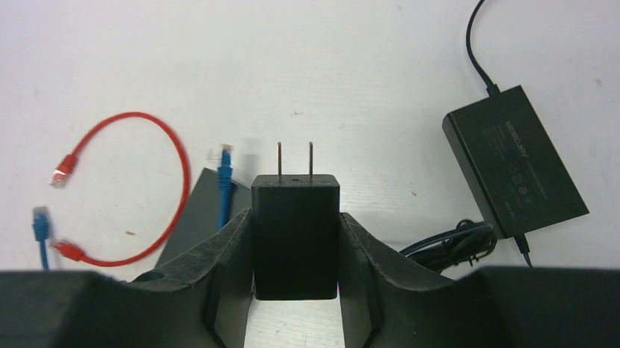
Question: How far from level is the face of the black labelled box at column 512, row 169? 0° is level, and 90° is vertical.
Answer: 1 degree

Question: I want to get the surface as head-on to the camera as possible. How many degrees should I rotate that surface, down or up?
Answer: turn it 10 degrees down

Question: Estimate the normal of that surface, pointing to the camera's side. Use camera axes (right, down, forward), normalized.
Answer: (-0.25, -0.15, -0.96)

